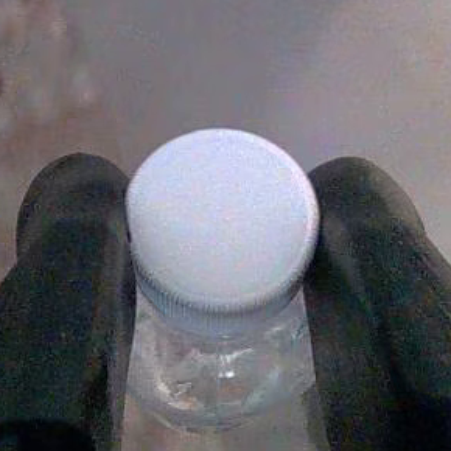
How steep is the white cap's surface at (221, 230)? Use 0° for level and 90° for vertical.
24°
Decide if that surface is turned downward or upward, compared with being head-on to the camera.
Upward
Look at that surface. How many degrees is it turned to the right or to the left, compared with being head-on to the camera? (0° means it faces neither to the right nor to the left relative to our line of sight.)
To the right by 4°
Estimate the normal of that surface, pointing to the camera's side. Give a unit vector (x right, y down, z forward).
[0.08, -0.20, -0.98]
